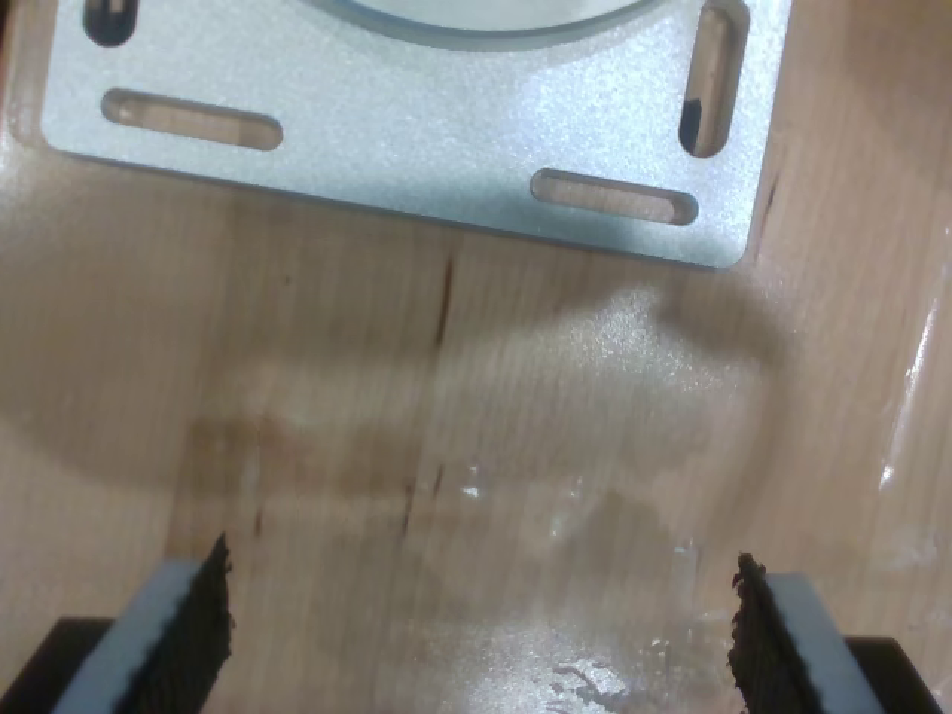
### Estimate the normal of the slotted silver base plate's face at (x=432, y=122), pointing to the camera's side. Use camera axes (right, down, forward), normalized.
[0.06, 0.13, -0.99]

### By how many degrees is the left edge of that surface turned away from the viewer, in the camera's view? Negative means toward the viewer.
-1

